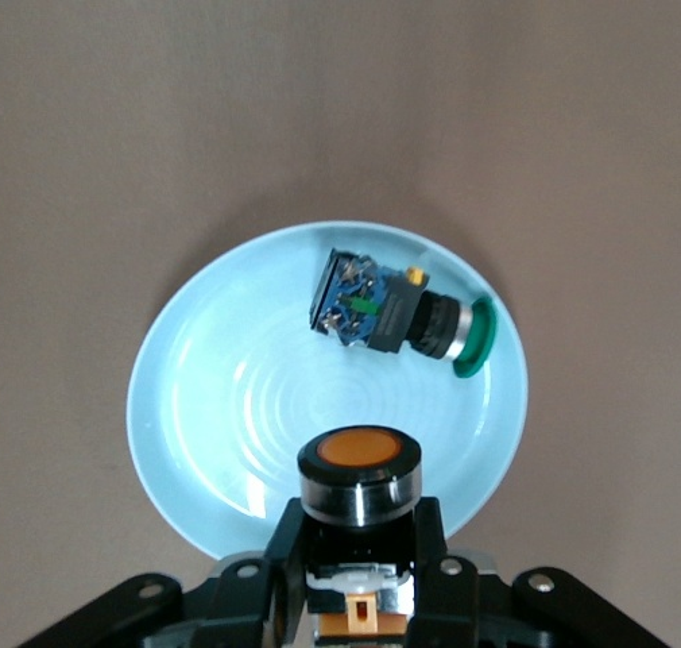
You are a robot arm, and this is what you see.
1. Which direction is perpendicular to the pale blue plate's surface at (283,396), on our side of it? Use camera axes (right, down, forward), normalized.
(0.12, 0.31, -0.94)
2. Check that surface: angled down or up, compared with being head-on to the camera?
Down.
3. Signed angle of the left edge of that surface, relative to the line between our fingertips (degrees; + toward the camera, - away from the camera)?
13
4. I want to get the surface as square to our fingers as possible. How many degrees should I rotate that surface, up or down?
Turn it up by 15°.
